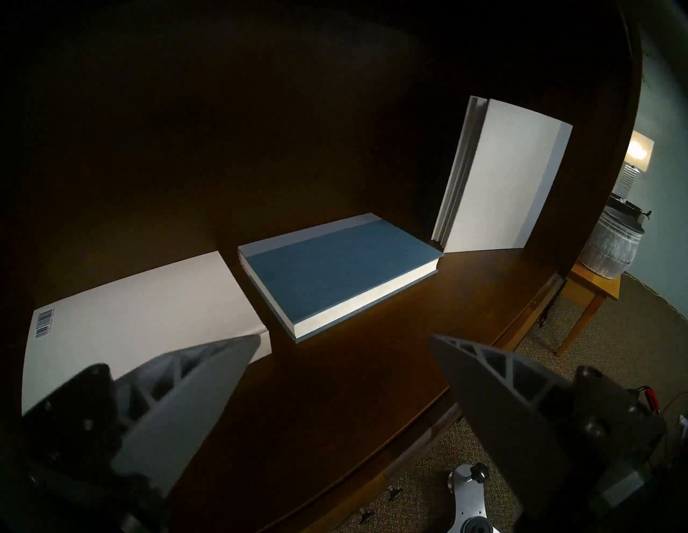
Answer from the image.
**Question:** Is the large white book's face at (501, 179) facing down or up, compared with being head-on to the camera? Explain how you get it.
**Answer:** Normal (right, down, forward): x=0.25, y=0.58, z=-0.78
Result: down

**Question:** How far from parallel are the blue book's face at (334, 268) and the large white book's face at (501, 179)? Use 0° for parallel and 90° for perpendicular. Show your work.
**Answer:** Normal (right, down, forward): x=0.10, y=-0.80, z=-0.59
Other normal: x=0.25, y=0.58, z=-0.78
Result: 89°

